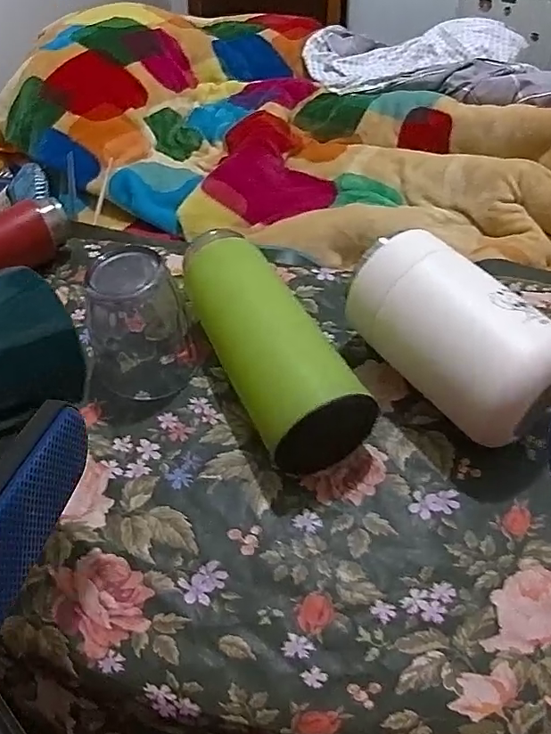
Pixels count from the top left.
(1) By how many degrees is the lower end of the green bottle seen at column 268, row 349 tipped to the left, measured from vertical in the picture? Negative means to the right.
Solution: -33
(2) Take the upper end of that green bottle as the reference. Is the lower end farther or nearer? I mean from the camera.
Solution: nearer
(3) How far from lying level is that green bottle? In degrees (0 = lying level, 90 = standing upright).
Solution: 1 degree
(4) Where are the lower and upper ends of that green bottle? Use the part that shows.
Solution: column 342, row 458 and column 197, row 237
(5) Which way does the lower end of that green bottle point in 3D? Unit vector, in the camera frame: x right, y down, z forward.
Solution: (0.44, 0.67, -0.59)
